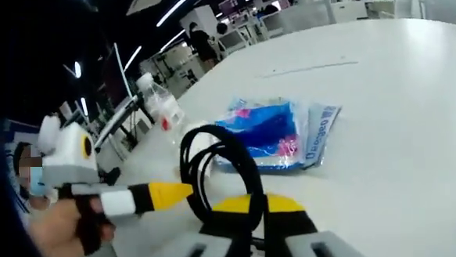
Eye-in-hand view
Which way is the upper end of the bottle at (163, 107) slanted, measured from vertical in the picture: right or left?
Left
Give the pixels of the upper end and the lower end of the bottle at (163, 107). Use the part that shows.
(142, 75) and (186, 138)
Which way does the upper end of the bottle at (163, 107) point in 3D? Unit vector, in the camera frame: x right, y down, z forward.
[-0.57, -0.76, -0.31]
